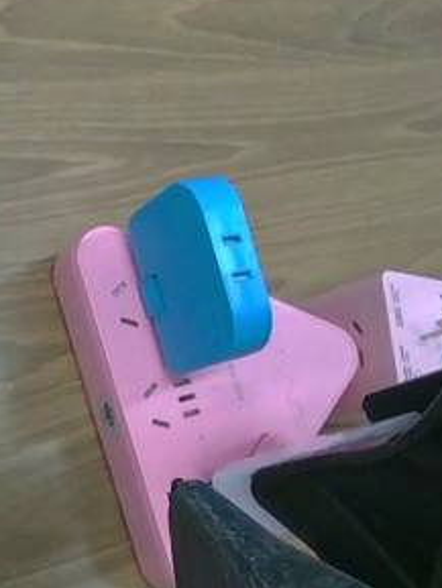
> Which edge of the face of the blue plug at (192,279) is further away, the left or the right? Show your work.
Normal (right, down, forward): x=-0.81, y=0.12, z=-0.57
Result: left
